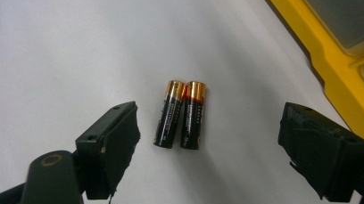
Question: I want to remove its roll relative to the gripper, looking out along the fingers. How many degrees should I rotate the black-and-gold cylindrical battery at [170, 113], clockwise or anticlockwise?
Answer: turn it anticlockwise by 16 deg

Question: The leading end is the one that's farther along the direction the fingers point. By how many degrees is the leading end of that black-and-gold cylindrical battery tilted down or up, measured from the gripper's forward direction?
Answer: up by 63 deg

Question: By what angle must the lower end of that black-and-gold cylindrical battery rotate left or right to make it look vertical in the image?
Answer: turn it right by 15 deg

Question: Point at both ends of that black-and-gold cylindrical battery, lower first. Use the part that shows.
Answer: [161, 146] and [179, 81]

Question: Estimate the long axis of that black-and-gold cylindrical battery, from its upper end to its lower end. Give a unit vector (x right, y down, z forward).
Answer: x=-0.25, y=0.96, z=-0.15

